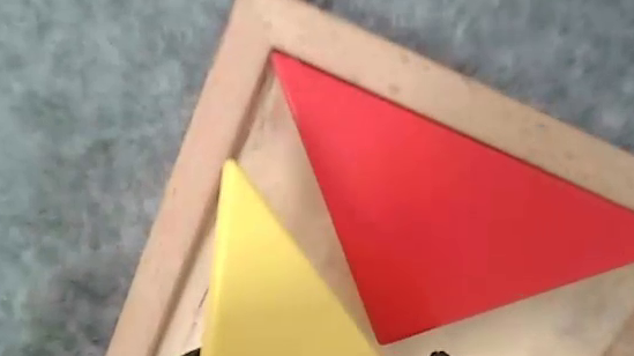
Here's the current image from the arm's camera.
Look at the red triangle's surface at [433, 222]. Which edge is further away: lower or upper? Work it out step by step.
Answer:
Normal (right, down, forward): [0.01, 0.13, -0.99]
Result: the lower edge
